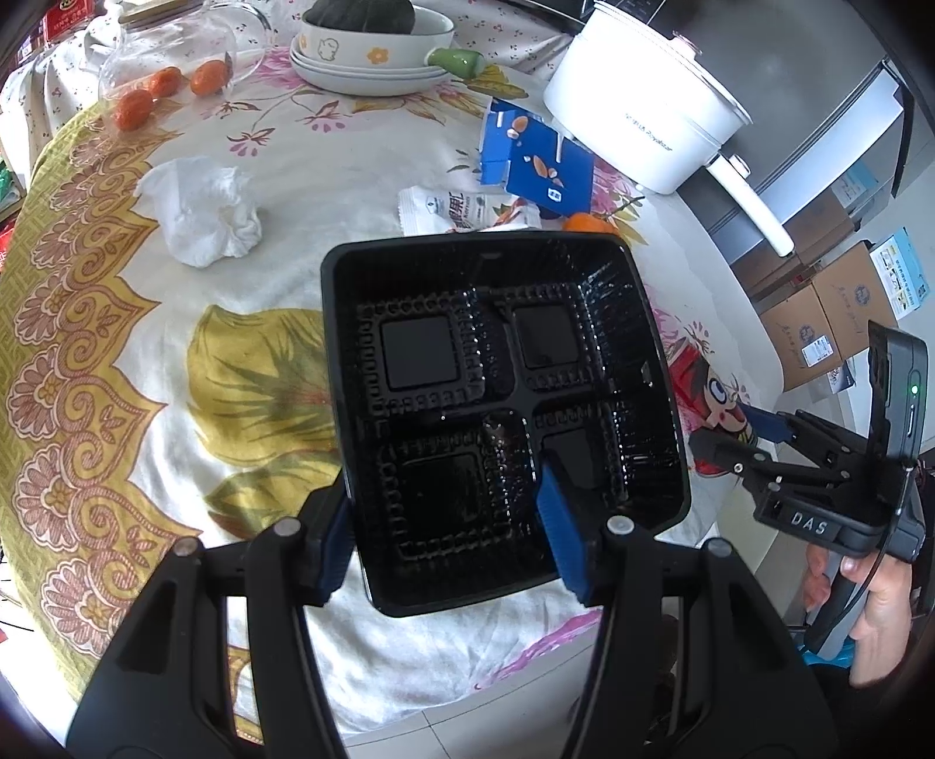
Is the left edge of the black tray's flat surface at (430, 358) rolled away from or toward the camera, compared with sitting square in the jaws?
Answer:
Toward
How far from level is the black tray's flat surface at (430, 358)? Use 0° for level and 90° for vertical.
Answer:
13 degrees
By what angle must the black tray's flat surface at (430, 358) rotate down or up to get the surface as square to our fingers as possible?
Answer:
Turn it down by 26 degrees
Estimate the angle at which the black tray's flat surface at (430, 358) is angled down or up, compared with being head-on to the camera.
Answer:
Up by 12 degrees
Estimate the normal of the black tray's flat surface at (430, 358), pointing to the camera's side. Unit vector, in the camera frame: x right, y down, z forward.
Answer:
(0.22, -0.16, -0.96)
